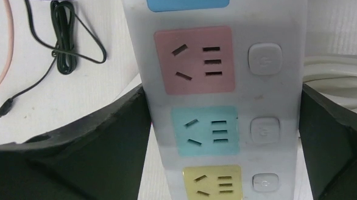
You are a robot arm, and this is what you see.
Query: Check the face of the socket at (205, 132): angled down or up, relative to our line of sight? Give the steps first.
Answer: Normal (right, down, forward): x=-0.17, y=0.56, z=-0.81
Result: Down.
